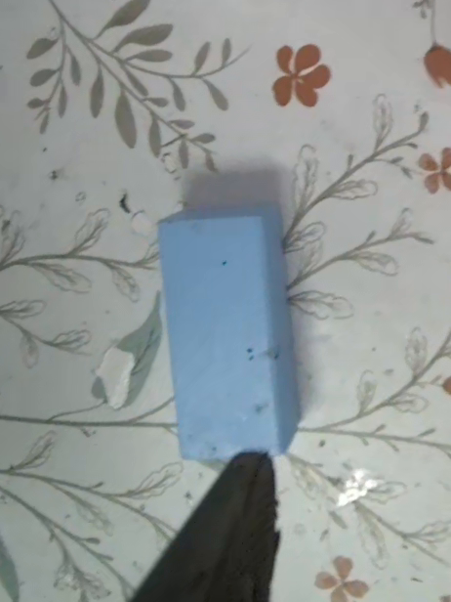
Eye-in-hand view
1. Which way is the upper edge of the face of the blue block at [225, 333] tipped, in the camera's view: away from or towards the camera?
Towards the camera.
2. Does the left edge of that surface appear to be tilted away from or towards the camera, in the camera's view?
Away from the camera.
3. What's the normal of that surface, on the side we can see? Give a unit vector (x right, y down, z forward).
(-0.37, 0.30, -0.88)
